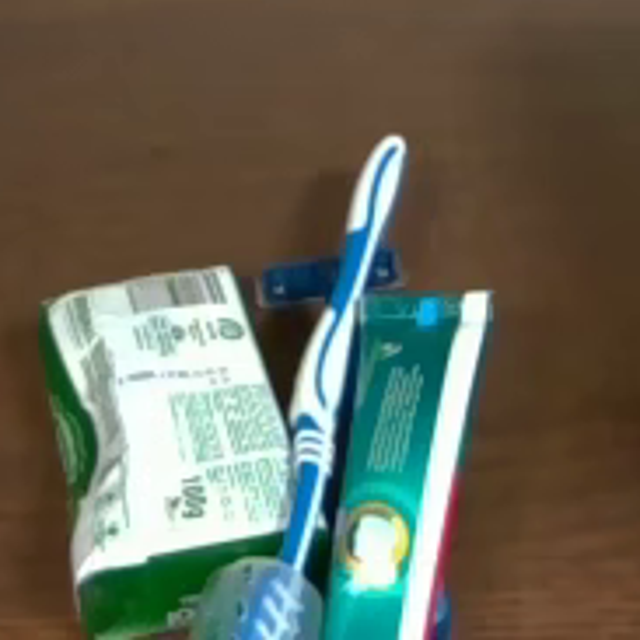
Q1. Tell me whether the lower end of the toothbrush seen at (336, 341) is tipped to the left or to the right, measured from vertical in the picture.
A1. to the left

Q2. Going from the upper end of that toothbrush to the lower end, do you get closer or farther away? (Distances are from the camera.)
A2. closer

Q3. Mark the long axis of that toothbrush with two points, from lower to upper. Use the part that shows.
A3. (281, 566) and (386, 134)

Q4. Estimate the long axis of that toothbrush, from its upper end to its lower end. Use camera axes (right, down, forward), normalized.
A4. (-0.20, 0.69, -0.70)

